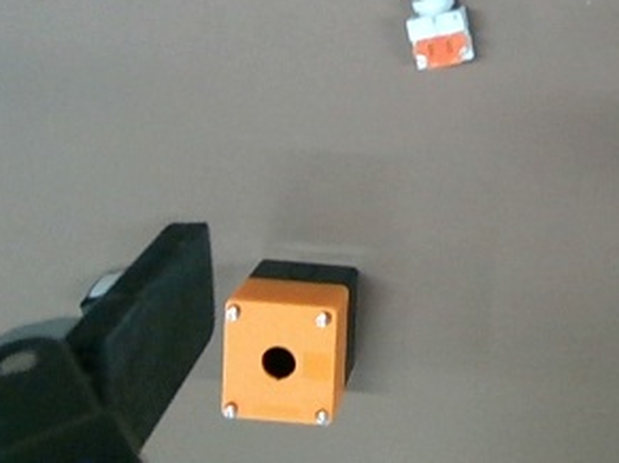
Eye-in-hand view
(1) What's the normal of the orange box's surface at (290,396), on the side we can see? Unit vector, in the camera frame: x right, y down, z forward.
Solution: (-0.27, 0.34, -0.90)
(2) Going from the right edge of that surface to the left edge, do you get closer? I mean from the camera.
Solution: No
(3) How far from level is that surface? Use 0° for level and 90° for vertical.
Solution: 1°
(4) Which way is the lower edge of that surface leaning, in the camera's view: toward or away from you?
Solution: Away from me
